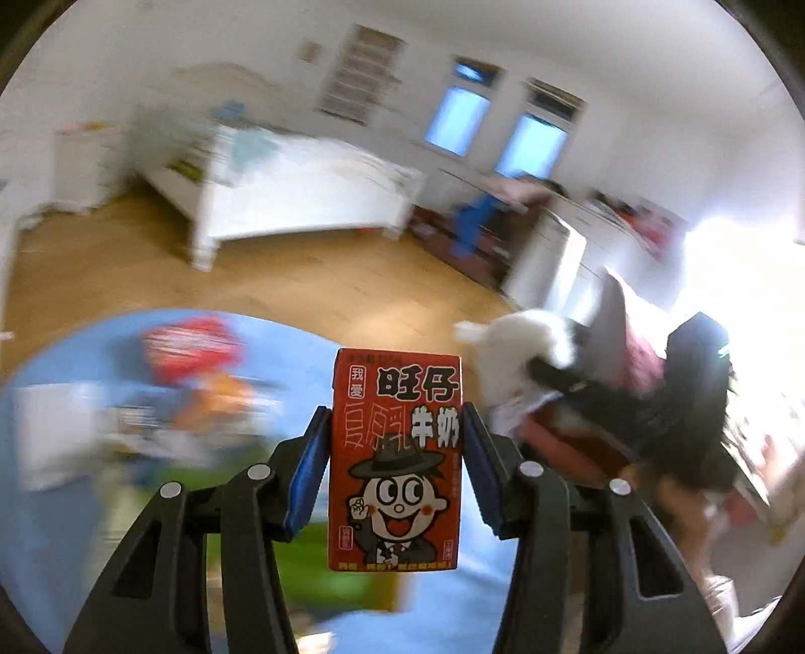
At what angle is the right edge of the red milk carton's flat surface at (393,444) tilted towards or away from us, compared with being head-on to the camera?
4° away.
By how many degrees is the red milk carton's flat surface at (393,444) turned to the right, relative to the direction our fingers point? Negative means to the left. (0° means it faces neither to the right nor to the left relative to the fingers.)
4
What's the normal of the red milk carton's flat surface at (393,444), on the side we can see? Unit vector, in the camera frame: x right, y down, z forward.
[0.09, -0.43, -0.90]
